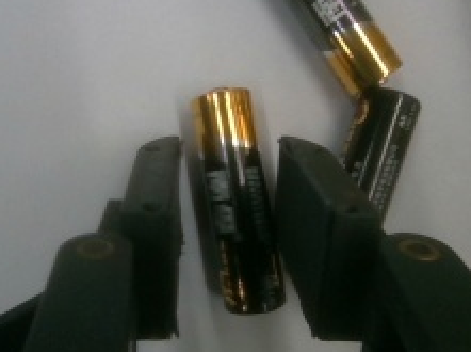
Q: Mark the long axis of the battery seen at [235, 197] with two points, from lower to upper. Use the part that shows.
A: [256, 313] and [216, 88]
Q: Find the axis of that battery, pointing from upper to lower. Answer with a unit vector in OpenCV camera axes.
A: [0.17, 0.98, 0.07]
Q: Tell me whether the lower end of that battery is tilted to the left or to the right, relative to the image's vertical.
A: right
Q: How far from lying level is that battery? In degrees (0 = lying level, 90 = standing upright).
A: 2°
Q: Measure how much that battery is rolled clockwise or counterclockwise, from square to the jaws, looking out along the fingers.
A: CCW by 11°
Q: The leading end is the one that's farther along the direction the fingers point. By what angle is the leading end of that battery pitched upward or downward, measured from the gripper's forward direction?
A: up by 72°
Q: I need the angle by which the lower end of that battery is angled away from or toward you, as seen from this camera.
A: away by 7°
